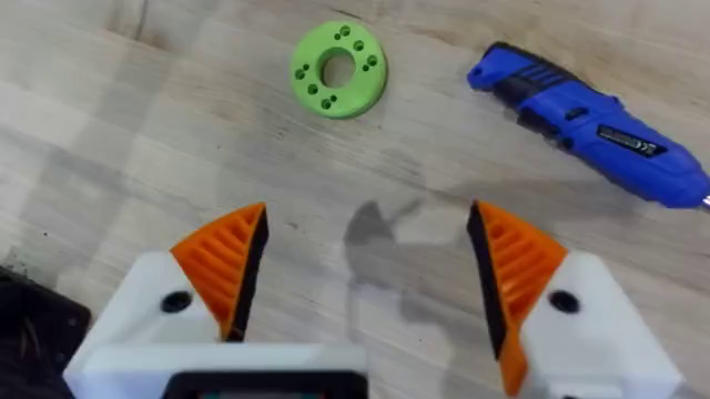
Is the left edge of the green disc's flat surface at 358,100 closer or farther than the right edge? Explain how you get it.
Normal (right, down, forward): (-0.19, 0.00, -0.98)
Result: farther

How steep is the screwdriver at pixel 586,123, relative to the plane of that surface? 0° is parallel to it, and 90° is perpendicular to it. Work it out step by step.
Ends: right 709,207; left 483,53
Axis, left to right (right, down, forward): (0.71, 0.64, -0.28)
Other normal: (-0.19, 0.00, -0.98)
Result: 8°

